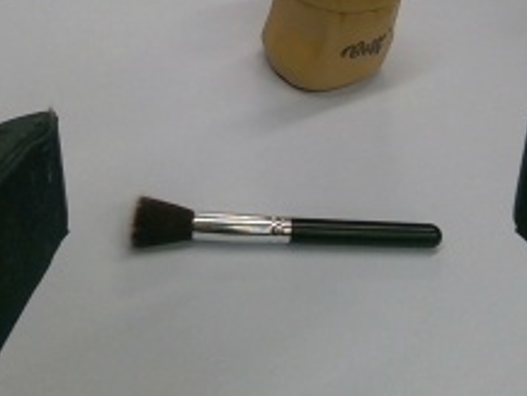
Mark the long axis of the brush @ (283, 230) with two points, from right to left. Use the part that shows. (440, 238) and (132, 221)
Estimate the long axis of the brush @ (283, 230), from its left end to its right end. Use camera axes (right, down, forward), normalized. (0.99, 0.05, 0.10)
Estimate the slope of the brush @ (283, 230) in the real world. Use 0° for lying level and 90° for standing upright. 1°
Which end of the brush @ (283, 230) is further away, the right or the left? Right
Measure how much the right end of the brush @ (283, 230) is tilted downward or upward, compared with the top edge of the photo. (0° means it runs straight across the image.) Down by 3°
